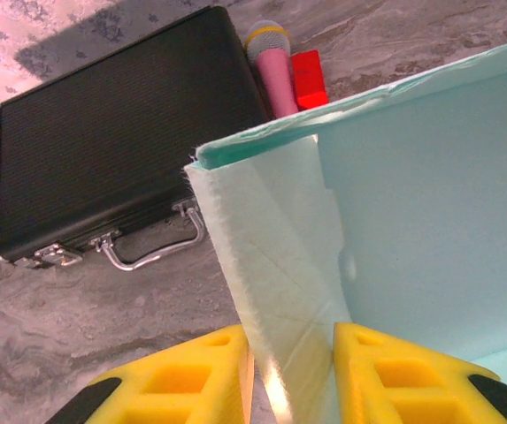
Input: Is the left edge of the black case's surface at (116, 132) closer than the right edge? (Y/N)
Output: N
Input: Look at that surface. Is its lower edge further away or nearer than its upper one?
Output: nearer
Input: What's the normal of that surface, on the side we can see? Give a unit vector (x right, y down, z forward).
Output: [-0.31, -0.34, -0.89]
